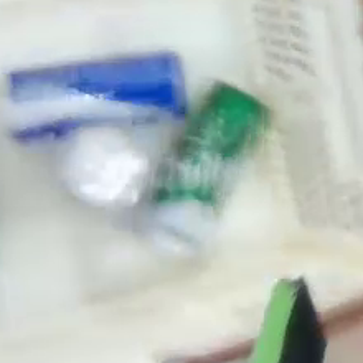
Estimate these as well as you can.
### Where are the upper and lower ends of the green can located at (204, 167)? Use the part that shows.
(243, 91) and (166, 243)

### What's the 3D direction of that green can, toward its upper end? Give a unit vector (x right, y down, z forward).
[0.46, -0.88, 0.09]

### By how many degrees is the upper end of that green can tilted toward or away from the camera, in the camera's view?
8 degrees away from the camera

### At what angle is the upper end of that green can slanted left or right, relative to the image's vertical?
27 degrees right

